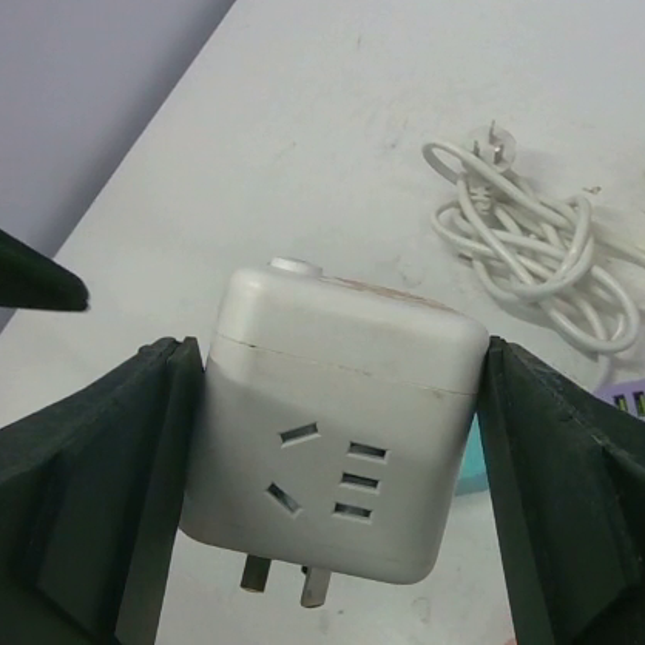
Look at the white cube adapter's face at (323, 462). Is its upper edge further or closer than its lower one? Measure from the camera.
Closer

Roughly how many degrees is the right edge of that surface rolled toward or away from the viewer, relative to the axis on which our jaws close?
2° toward the viewer

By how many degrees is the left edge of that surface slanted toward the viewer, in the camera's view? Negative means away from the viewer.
-4

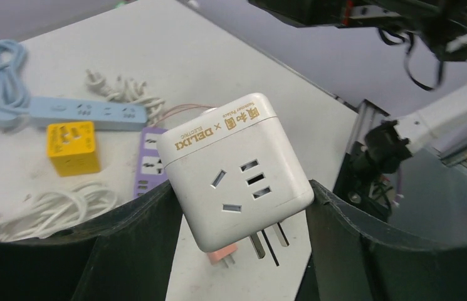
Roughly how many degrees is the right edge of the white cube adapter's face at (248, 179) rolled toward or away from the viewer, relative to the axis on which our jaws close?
1° toward the viewer

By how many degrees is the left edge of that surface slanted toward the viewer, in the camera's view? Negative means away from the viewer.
-3

